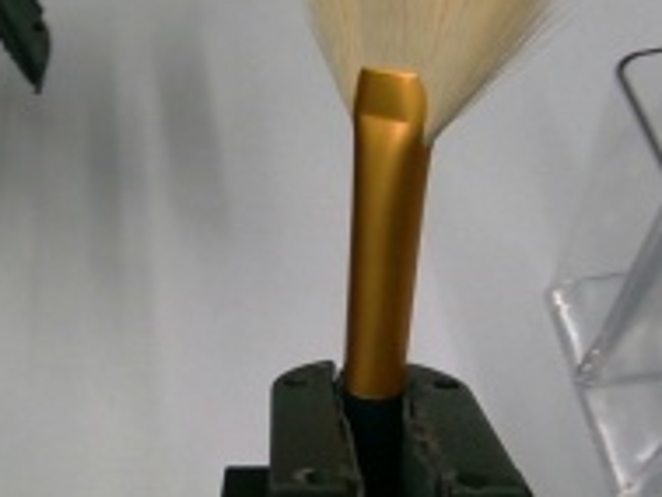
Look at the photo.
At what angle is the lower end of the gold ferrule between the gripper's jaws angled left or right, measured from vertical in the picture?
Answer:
4° left
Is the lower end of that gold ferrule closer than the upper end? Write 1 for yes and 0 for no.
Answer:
0
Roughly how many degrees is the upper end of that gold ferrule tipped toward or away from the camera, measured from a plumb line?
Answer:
33° away
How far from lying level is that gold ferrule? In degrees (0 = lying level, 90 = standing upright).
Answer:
57°
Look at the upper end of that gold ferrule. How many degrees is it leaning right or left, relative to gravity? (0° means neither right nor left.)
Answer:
4° right
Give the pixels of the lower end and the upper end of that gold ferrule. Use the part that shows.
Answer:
(x=372, y=398) and (x=397, y=72)
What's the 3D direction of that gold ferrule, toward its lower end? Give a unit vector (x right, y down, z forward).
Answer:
(-0.04, 0.94, 0.34)
